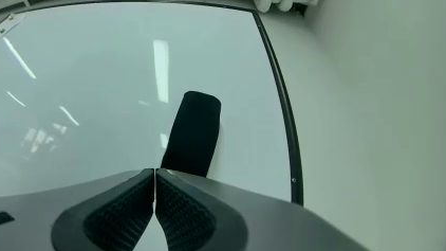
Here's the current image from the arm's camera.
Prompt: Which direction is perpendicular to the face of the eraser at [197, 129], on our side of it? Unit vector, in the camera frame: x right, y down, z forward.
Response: x=0.26, y=-0.40, z=-0.88

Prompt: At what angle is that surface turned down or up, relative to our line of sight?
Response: up by 22 degrees

